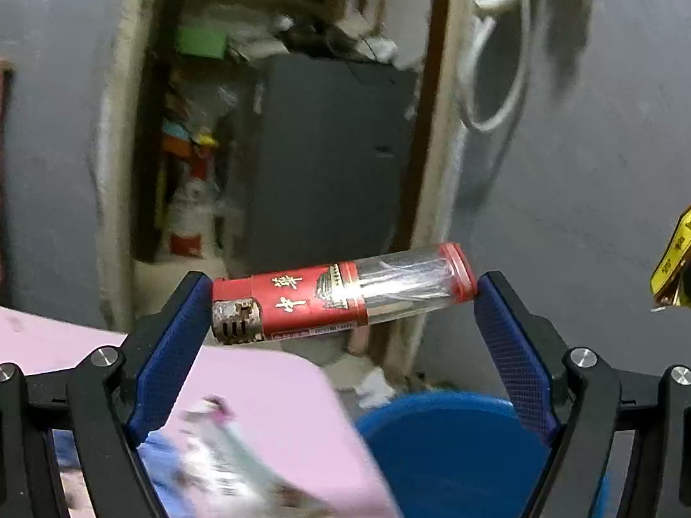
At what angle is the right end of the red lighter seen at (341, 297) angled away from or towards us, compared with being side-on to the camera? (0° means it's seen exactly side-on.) 4° away.
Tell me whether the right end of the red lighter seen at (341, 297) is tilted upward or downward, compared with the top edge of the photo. Up.
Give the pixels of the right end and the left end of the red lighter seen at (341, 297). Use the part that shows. (473, 270) and (208, 314)
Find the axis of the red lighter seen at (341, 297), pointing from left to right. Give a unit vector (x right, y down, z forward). (0.98, -0.16, 0.09)
